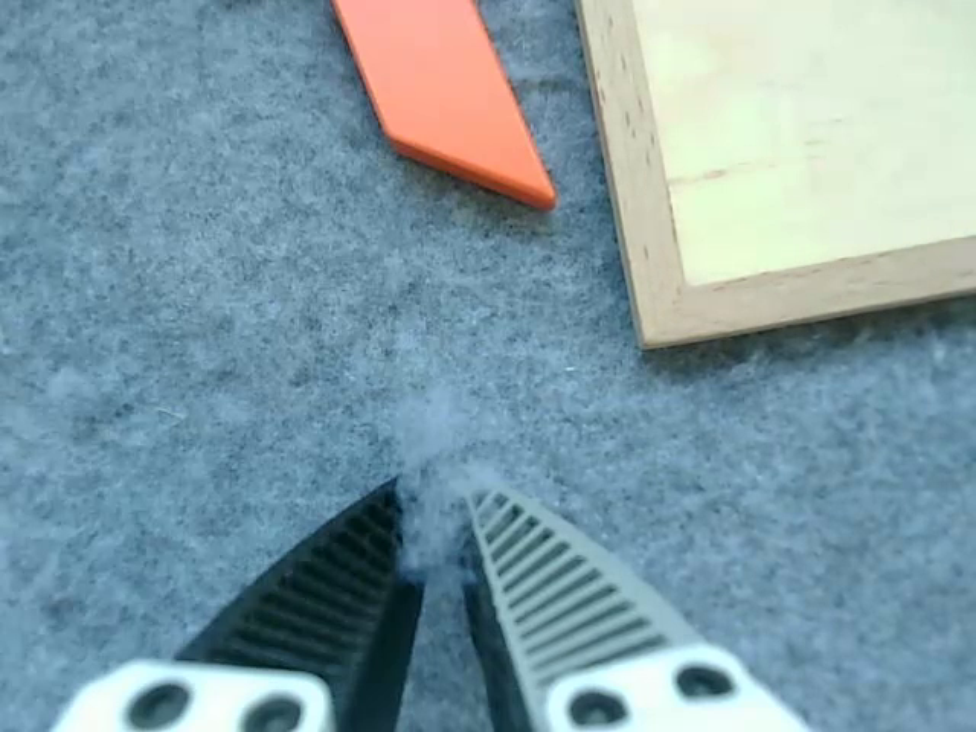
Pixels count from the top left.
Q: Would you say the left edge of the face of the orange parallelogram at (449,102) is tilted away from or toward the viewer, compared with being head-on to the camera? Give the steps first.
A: Normal (right, down, forward): [-0.08, -0.07, -0.99]
Result: away from the viewer
